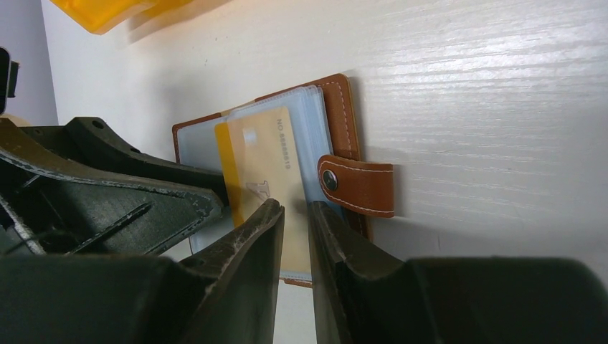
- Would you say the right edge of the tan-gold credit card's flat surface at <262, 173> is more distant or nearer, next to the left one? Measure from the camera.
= Nearer
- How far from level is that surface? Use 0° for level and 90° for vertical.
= 6 degrees
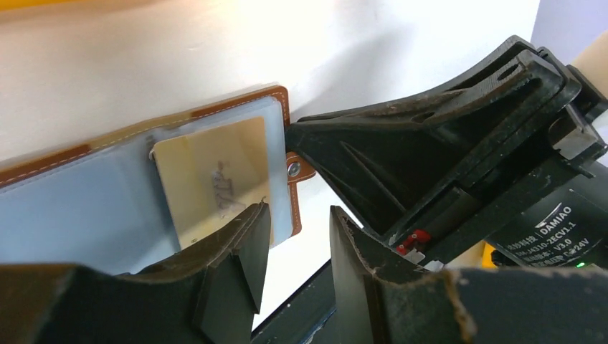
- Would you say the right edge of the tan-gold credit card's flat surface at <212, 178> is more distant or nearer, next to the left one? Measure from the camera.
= More distant
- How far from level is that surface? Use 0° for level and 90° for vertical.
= 1 degree
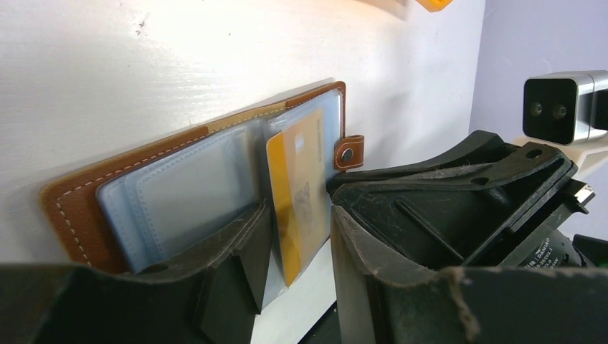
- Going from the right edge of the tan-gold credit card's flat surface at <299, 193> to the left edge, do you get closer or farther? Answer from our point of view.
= Closer
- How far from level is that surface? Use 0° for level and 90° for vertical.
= 4 degrees
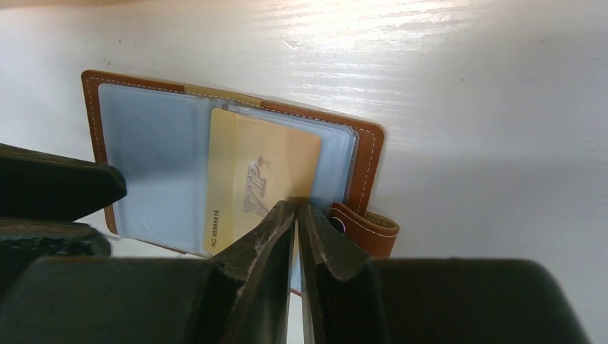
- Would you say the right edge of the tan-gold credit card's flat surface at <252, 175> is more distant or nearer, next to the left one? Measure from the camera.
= Nearer
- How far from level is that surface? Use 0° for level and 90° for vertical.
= 1 degree
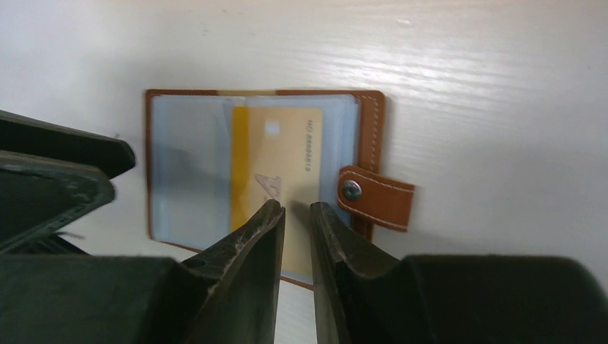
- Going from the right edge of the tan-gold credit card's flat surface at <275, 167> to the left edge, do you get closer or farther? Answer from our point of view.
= Farther
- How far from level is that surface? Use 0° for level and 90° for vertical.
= 2 degrees
